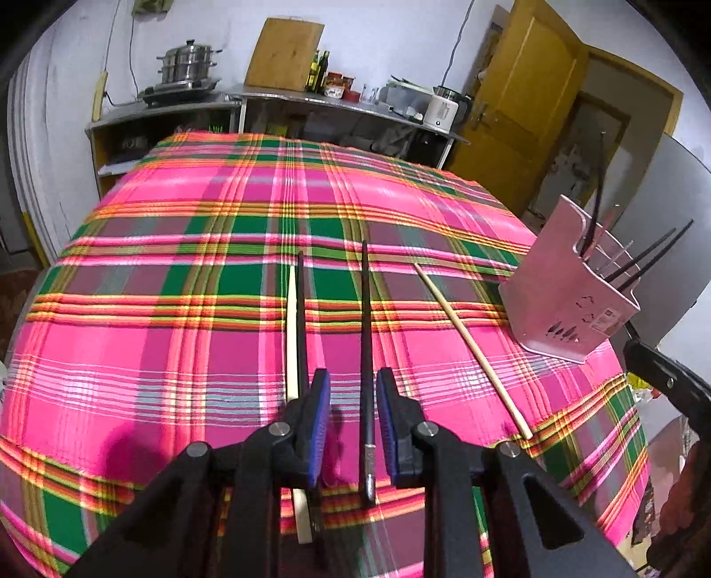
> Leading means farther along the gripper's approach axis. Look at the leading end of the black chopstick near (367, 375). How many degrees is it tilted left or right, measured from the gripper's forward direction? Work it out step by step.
Ends: upper (364, 241); lower (367, 507)
Axis, lower to upper (right, down, forward): (0.01, -0.71, 0.71)
Fingers: (-0.03, -0.21, 0.98)
Result: Right by 2°
